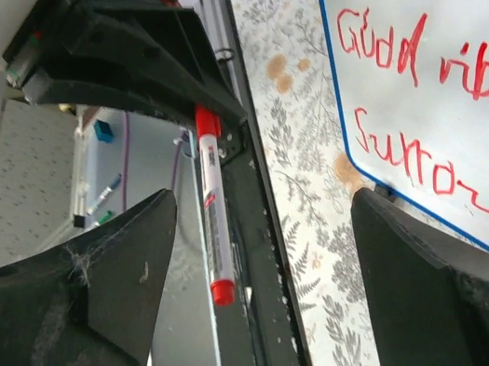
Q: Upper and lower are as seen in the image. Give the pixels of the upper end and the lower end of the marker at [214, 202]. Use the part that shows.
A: [203, 105] and [226, 305]
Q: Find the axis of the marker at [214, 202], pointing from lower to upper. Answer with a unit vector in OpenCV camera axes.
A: [-0.14, -0.74, 0.66]
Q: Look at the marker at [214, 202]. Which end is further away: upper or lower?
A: upper
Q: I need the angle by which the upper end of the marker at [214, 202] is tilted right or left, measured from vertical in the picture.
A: left by 6 degrees
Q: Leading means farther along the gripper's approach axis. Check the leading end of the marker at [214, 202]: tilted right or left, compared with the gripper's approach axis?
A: left
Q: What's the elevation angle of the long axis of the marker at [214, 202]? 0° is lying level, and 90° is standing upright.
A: 9 degrees
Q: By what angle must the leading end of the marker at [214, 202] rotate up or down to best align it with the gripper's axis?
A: turn it up by 6 degrees
